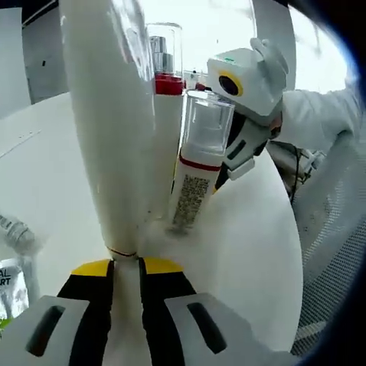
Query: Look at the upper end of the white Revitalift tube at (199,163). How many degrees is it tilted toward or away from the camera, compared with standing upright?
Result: Away from the camera by 4 deg.
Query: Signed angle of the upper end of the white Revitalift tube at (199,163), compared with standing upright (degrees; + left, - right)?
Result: -1
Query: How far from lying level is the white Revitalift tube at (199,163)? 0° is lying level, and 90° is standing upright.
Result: 86 deg.
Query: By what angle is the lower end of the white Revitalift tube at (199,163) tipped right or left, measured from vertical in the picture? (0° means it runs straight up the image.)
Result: Left by 16 deg.
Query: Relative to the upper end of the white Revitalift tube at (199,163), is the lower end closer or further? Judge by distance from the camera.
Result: Further.
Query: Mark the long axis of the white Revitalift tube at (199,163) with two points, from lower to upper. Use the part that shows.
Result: (175,231) and (214,93)
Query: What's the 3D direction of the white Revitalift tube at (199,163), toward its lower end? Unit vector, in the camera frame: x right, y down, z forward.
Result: x=-0.23, y=0.80, z=0.56
